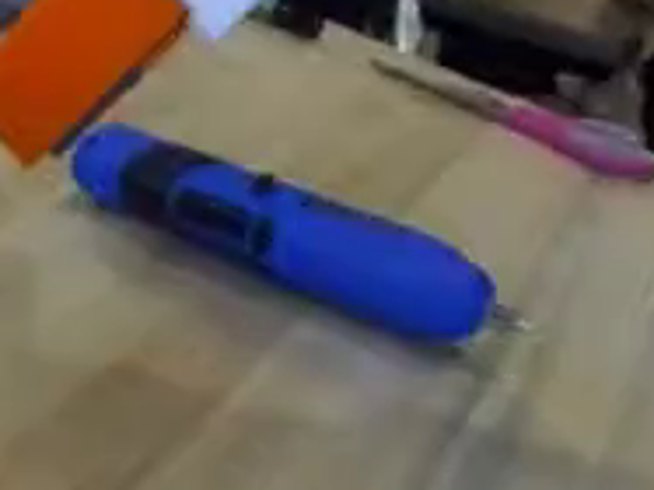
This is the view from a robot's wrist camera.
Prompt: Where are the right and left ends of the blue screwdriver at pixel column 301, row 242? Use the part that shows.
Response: column 522, row 335 and column 75, row 147

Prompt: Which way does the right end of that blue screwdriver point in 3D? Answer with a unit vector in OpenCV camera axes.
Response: (0.91, 0.38, -0.18)

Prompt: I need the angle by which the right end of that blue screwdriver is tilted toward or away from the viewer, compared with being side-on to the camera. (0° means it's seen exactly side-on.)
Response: 12 deg toward the viewer

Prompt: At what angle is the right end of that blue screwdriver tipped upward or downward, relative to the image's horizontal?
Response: 23 deg downward

